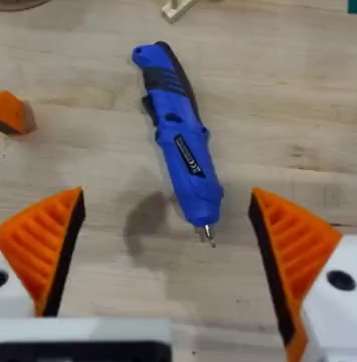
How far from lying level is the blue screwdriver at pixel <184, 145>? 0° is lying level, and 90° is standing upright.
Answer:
2 degrees
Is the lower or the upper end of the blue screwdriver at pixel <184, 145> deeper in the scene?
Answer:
upper
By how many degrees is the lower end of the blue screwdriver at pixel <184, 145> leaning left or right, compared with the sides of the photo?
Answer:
right by 16 degrees
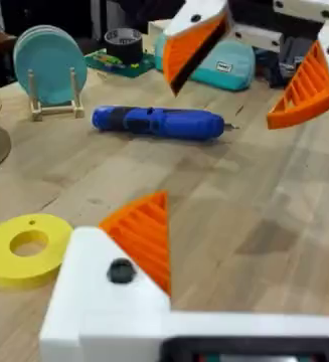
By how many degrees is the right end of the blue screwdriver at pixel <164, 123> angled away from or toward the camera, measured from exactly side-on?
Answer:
toward by 6 degrees
